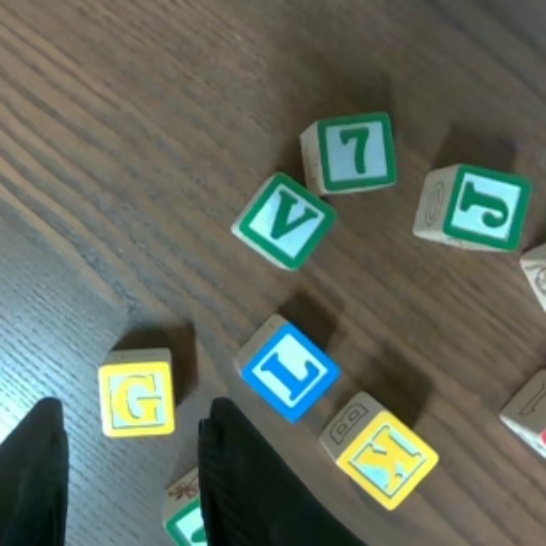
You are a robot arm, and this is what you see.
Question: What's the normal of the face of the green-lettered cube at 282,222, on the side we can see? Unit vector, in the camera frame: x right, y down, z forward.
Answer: (0.15, 0.06, -0.99)

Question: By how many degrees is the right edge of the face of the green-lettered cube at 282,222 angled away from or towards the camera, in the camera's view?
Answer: Away from the camera by 9 degrees

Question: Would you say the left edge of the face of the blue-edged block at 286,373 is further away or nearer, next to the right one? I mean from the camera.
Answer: Nearer

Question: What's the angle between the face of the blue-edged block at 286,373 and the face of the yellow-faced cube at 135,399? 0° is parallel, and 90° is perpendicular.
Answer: 0 degrees

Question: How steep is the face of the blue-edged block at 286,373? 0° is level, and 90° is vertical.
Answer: 0 degrees

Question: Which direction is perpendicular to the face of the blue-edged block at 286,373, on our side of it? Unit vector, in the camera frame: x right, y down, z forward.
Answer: (0.16, 0.06, -0.99)

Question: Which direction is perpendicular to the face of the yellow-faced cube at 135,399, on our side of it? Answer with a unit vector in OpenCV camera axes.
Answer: (0.16, 0.06, -0.99)

